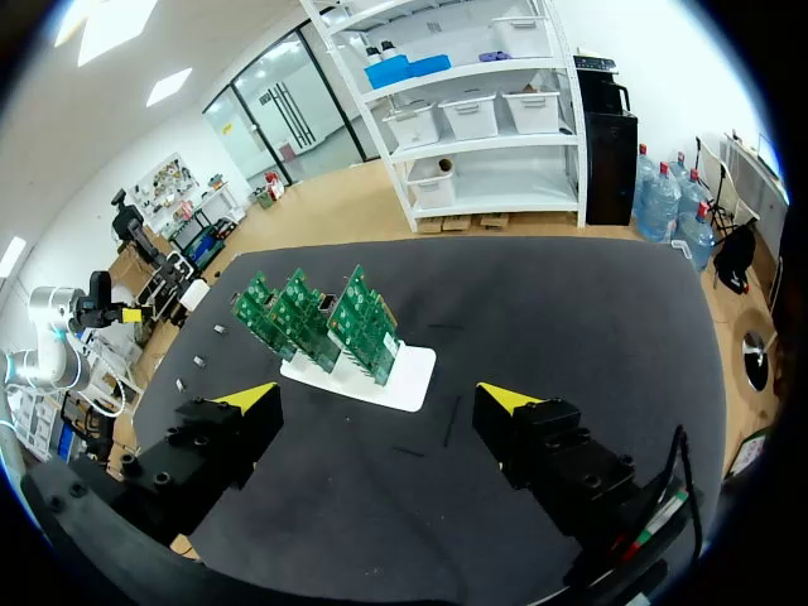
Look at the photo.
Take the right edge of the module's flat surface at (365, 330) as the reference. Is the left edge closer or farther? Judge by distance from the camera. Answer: closer
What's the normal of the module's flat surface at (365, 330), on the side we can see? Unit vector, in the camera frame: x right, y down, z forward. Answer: (0.90, 0.05, -0.43)
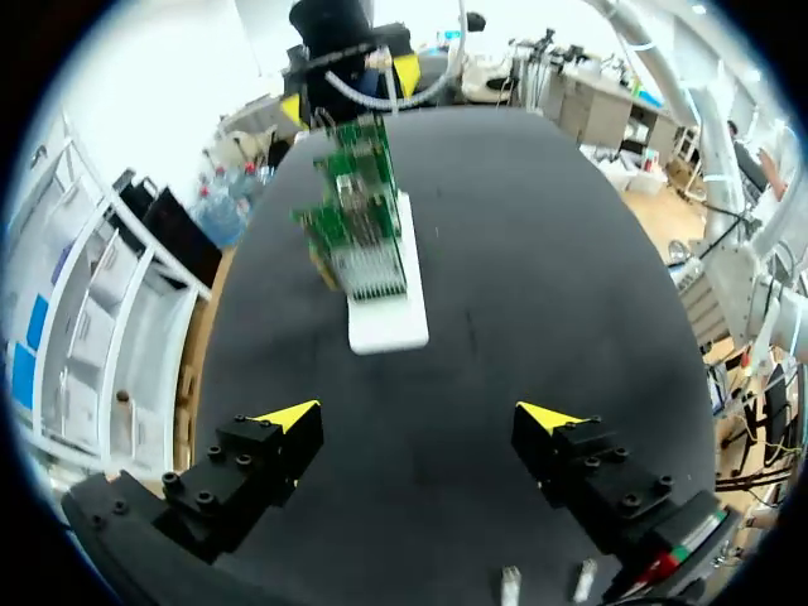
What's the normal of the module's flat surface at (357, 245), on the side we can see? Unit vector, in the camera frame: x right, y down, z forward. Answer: (0.11, 0.83, -0.54)
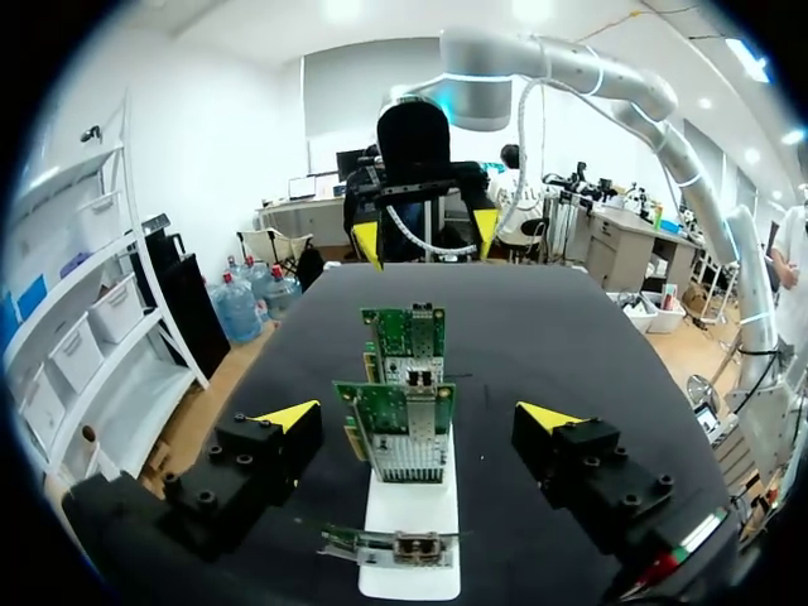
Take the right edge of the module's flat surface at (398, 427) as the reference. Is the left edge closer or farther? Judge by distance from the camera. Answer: farther
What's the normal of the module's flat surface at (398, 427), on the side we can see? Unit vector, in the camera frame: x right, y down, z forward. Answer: (-0.08, 0.47, -0.88)
